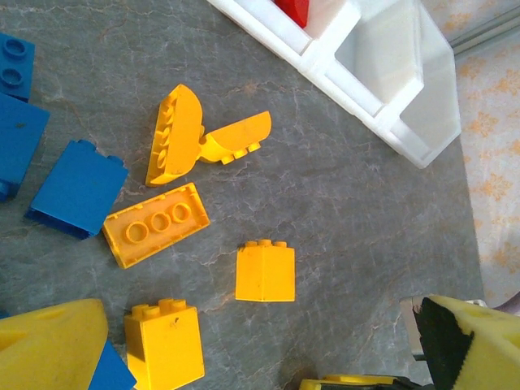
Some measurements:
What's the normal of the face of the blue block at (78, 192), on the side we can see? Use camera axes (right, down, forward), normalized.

[0.65, -0.19, -0.73]

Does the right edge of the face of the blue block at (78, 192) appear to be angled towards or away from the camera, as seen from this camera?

Away.

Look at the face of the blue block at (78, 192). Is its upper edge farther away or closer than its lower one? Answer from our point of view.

Farther away.

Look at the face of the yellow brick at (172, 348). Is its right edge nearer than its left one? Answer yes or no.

No.

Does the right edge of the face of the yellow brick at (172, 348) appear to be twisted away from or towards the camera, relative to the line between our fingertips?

Away.

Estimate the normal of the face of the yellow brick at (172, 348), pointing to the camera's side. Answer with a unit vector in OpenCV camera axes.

[0.63, -0.18, -0.76]

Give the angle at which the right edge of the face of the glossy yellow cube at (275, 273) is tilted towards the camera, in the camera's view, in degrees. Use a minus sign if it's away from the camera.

-41

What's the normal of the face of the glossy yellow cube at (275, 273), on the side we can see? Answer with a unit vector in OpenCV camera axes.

[0.61, -0.20, -0.76]

